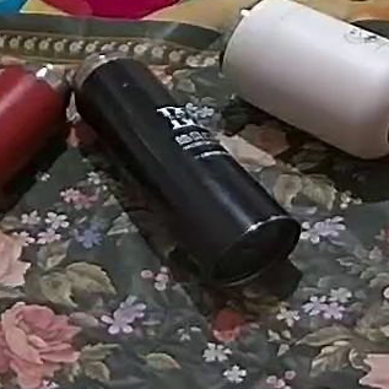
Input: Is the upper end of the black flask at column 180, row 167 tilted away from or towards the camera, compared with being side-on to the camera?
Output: Away.
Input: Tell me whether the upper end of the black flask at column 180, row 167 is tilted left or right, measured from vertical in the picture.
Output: Left.
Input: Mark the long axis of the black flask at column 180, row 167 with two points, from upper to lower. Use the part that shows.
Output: column 95, row 60 and column 268, row 270
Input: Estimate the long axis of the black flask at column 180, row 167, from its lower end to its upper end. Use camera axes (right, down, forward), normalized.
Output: (-0.51, -0.67, 0.54)
